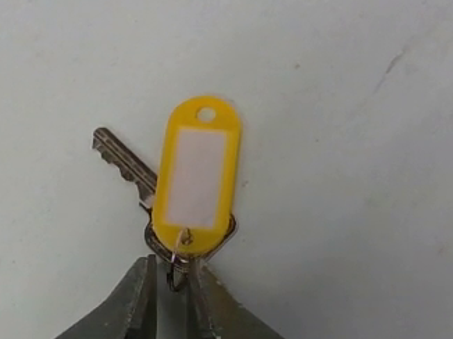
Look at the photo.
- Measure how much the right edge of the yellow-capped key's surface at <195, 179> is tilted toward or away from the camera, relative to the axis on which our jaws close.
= toward by 5°
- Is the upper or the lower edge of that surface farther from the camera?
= upper
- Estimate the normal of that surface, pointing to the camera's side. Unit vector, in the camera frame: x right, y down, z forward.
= [-0.02, -0.36, -0.93]
